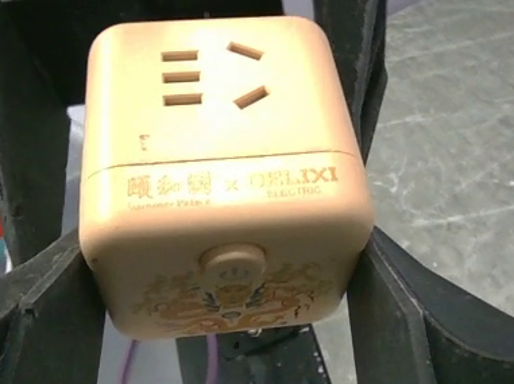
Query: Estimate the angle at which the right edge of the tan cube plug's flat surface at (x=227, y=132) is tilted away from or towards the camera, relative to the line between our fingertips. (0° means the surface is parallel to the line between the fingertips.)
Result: 4° away
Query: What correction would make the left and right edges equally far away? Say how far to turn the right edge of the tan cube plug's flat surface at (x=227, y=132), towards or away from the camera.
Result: turn it 1° towards the camera
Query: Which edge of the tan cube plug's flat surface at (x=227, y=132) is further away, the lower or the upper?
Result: upper
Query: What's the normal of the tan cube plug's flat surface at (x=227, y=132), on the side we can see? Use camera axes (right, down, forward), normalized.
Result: x=0.05, y=-0.52, z=-0.85
